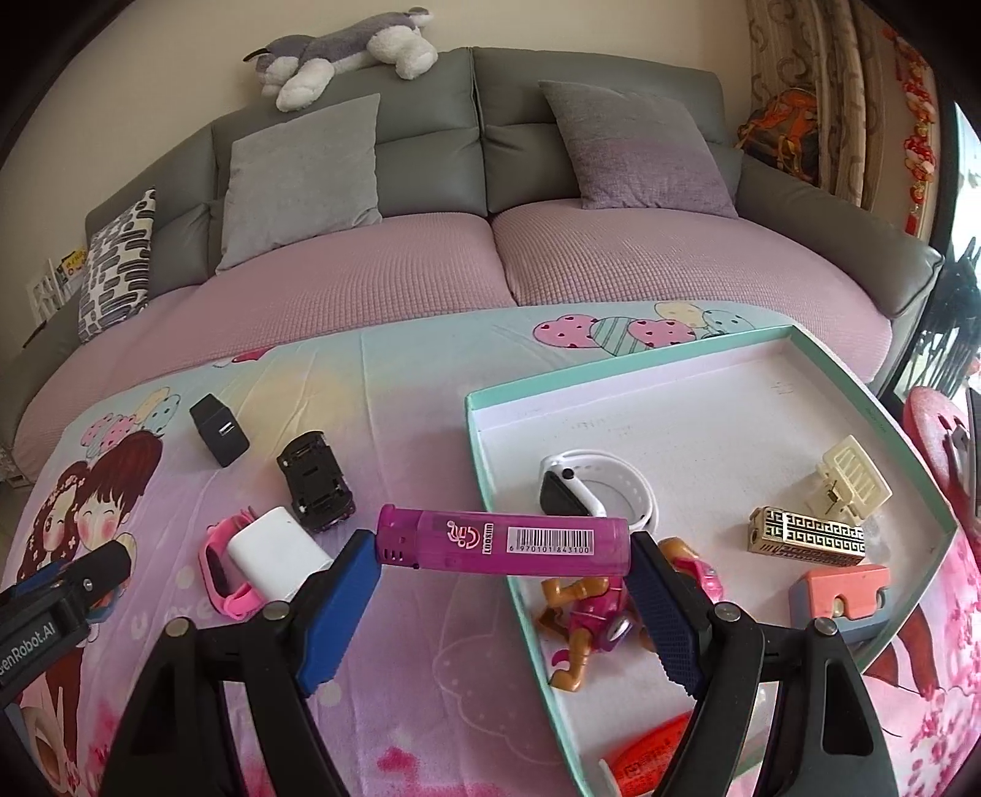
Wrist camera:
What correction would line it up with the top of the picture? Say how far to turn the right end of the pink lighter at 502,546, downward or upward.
turn it 5 degrees upward

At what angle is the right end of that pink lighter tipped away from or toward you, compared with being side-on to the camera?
3 degrees toward me

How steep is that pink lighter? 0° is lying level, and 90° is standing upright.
4 degrees

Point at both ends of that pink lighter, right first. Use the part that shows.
630,552 and 375,531

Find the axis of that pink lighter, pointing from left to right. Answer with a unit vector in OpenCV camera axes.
(0.99, 0.05, -0.11)

